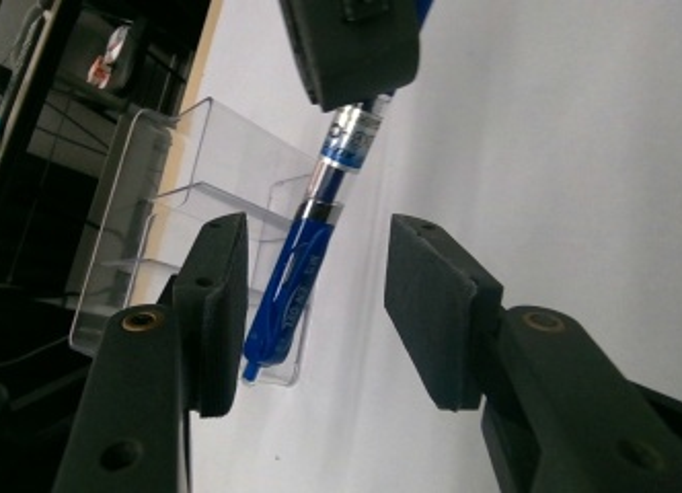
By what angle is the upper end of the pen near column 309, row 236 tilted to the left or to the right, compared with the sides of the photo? 21 degrees to the right
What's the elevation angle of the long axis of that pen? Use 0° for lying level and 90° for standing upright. 11 degrees
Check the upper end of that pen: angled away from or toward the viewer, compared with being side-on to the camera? toward the viewer
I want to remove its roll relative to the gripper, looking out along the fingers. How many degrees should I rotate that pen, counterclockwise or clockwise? turn it 20 degrees counterclockwise
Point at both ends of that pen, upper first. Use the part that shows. column 367, row 86 and column 252, row 382
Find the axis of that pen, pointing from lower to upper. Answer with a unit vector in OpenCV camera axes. (0.37, -0.89, -0.25)
